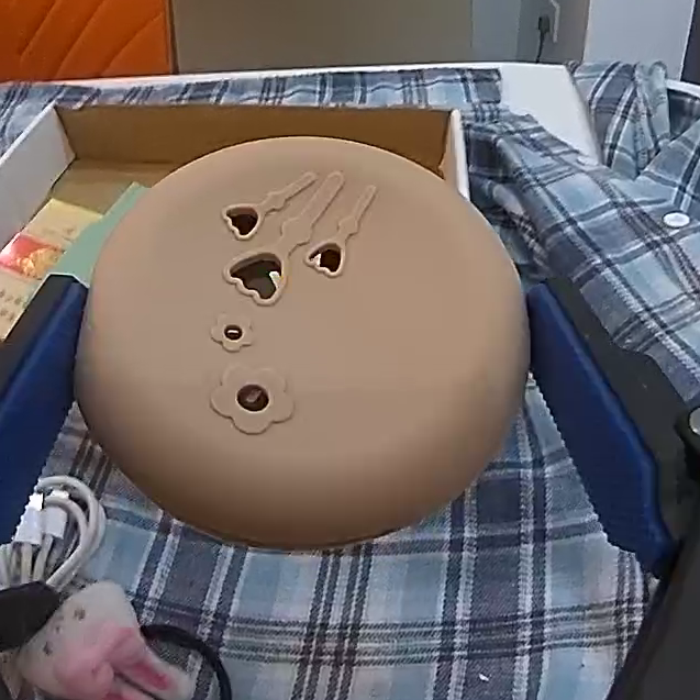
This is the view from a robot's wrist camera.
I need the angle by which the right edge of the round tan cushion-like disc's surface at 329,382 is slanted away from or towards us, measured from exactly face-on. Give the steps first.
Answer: Normal (right, down, forward): [0.04, -0.46, -0.89]
Result: 1° away
